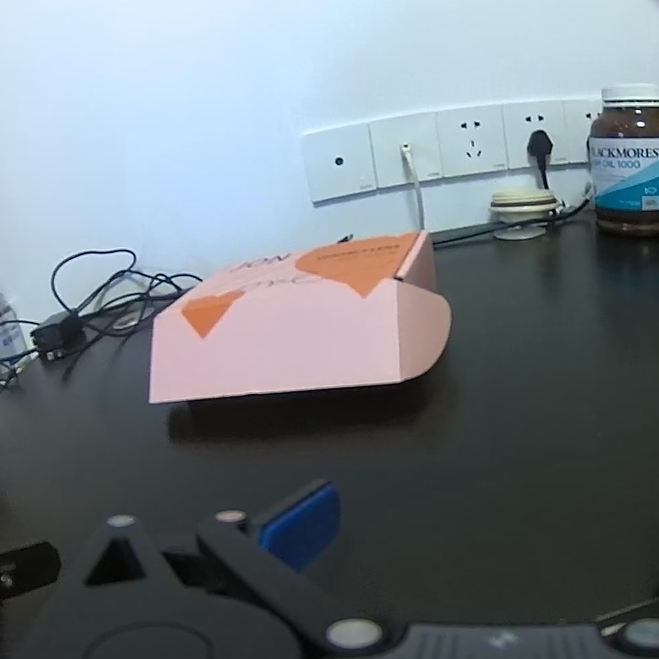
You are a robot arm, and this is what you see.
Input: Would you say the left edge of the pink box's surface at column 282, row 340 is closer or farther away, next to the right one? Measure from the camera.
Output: farther away
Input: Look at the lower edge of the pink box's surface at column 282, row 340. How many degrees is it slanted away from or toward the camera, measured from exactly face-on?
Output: 13° toward
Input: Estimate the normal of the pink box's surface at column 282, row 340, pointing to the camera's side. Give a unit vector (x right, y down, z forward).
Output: (-0.37, -0.22, -0.90)
